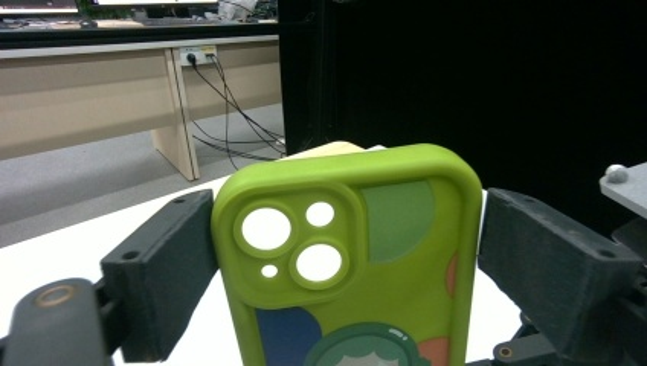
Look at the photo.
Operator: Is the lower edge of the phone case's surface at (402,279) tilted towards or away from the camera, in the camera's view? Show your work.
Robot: Normal (right, down, forward): (0.07, 0.27, -0.96)
Result: away
